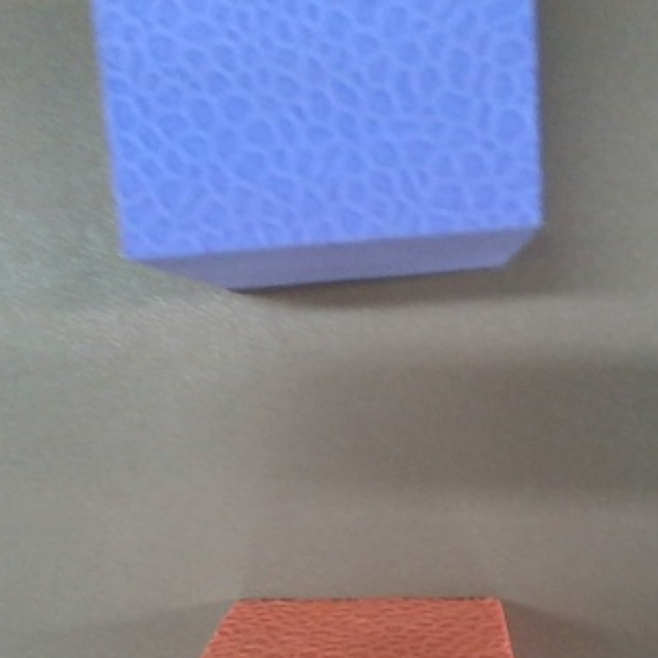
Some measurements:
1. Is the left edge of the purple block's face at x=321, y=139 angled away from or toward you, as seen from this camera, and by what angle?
Away from me by 5 degrees.
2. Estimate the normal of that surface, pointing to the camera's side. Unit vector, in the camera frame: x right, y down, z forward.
(-0.08, 0.03, -1.00)
